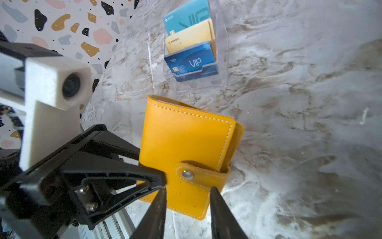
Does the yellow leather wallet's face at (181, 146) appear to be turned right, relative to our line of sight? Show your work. Normal (right, down, forward): [-0.16, 0.34, -0.93]
Result: No
